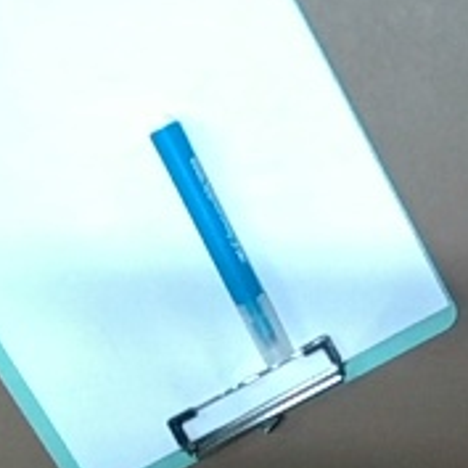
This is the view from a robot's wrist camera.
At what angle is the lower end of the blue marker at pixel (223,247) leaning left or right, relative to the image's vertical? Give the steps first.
Ends: lower (282,363); upper (162,127)
Result: 27 deg right

